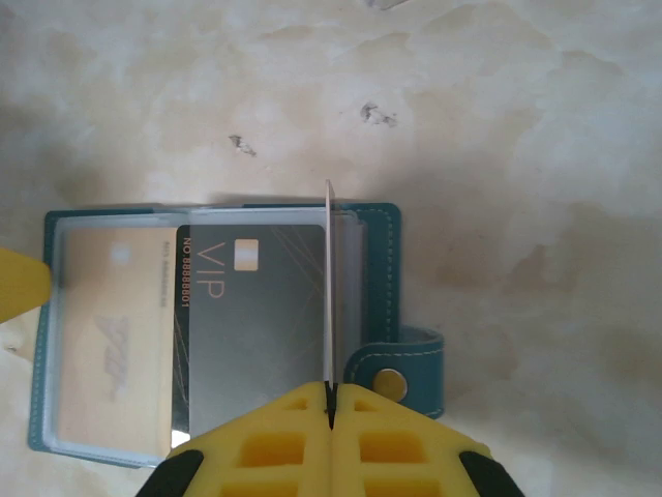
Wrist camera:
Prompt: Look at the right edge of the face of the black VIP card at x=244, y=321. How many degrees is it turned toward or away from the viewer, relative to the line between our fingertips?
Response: Toward by 14 deg.

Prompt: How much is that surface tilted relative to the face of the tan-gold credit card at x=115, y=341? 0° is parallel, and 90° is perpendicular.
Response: 3 deg.

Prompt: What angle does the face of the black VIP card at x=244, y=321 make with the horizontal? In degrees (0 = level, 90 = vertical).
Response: 2 deg.

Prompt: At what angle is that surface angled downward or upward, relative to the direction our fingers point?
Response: Up by 29 deg.

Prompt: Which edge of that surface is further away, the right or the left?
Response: Left.

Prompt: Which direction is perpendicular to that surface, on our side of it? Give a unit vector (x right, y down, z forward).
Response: [-0.23, -0.07, -0.97]

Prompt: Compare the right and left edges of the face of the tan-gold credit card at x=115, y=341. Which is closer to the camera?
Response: Right.

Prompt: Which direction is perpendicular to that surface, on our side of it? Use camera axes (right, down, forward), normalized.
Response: [-0.28, -0.07, -0.96]

